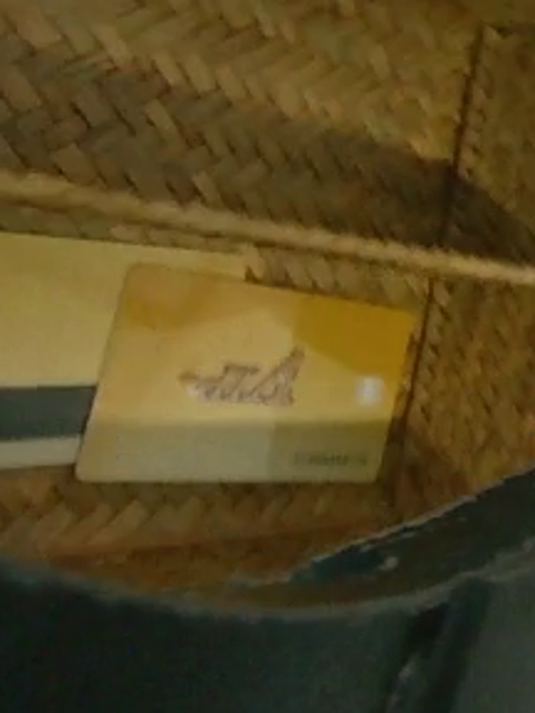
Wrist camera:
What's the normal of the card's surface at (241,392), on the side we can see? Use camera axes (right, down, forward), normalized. x=0.55, y=0.14, z=-0.82
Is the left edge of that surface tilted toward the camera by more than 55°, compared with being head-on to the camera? no
